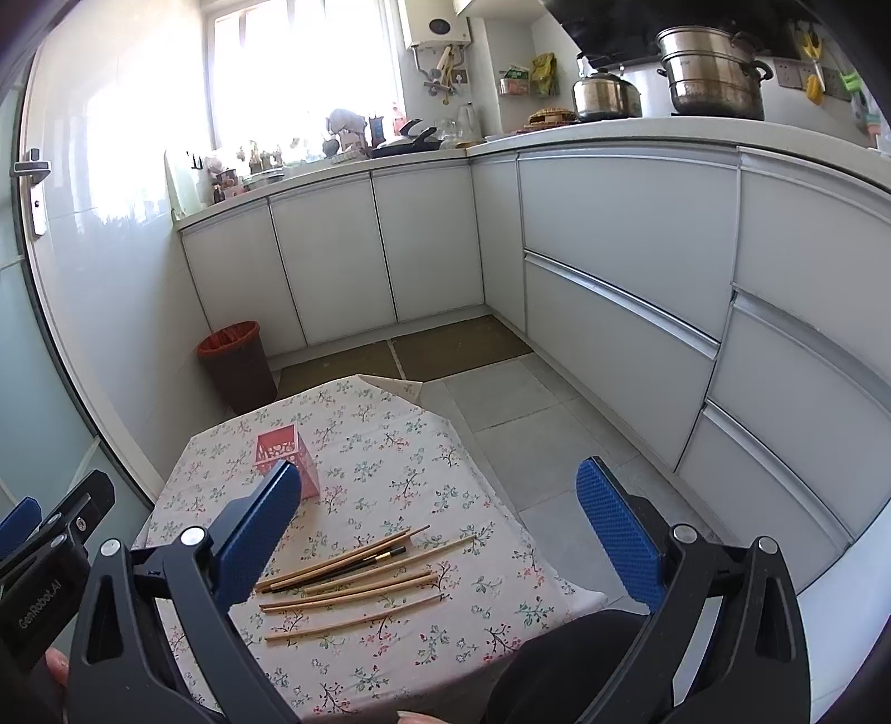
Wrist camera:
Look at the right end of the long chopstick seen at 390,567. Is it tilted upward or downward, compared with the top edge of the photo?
Up.
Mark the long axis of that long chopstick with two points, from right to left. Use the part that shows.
474,535 and 303,591
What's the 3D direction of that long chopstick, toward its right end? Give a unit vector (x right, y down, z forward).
[0.92, -0.28, 0.28]
